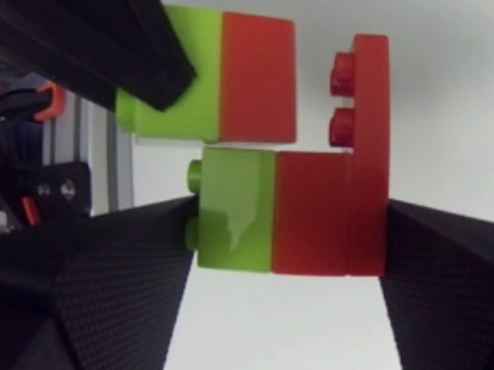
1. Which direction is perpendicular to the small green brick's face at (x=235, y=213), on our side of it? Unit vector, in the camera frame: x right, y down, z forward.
x=-0.17, y=0.04, z=-0.98
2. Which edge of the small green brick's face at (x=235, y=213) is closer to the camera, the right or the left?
the right edge
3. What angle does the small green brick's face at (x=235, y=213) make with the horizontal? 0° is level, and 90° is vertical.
24 degrees
